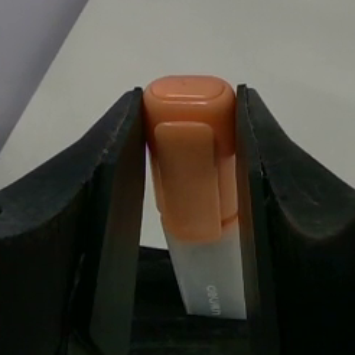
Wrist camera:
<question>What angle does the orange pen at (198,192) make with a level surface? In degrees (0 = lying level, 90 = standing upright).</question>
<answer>49 degrees</answer>
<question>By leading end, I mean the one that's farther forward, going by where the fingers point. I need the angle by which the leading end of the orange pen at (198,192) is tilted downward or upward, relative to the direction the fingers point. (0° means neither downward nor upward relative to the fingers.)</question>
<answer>72 degrees up</answer>
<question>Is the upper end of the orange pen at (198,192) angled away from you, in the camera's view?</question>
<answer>No</answer>
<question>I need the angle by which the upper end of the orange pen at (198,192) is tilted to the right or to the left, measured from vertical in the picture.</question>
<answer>7 degrees left</answer>
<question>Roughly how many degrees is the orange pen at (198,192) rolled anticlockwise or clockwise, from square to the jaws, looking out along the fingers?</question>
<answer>4 degrees anticlockwise</answer>
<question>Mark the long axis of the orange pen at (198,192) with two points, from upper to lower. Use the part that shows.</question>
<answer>(183,75) and (215,322)</answer>
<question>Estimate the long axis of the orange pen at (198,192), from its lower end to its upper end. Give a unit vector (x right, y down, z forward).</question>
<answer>(-0.11, -0.68, -0.72)</answer>
